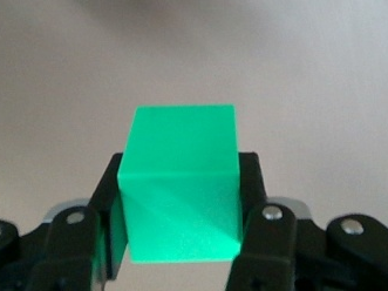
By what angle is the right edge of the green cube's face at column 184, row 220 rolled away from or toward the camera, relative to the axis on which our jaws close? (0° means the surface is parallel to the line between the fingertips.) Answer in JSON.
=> {"direction": "toward", "degrees": 2}
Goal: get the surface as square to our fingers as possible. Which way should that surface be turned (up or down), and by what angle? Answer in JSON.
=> {"turn": "up", "degrees": 8}
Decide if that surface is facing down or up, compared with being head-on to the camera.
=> Down.
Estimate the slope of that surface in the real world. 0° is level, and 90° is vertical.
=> 5°.
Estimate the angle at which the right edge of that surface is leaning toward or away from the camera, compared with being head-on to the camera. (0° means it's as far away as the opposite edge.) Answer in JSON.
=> {"direction": "toward", "degrees": 5}
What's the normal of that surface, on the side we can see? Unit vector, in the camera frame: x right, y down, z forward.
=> x=-0.06, y=0.52, z=-0.85
